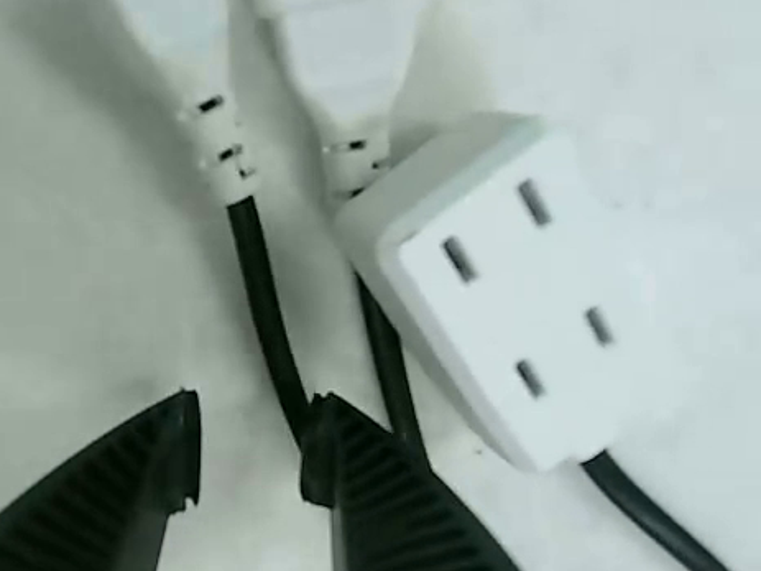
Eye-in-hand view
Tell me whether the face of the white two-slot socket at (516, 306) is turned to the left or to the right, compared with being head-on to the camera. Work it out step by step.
Normal (right, down, forward): x=0.35, y=0.23, z=-0.91
Result: to the right
